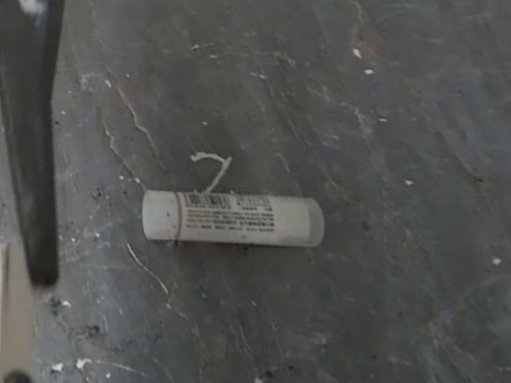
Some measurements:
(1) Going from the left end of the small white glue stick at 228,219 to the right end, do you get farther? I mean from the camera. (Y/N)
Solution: Y
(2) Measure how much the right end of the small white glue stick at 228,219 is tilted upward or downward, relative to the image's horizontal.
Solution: Down by 4 degrees
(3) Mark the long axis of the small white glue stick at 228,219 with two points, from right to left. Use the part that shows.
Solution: 324,226 and 141,214
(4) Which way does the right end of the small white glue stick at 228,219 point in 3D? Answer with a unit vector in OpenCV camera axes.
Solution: x=0.93, y=0.02, z=0.37
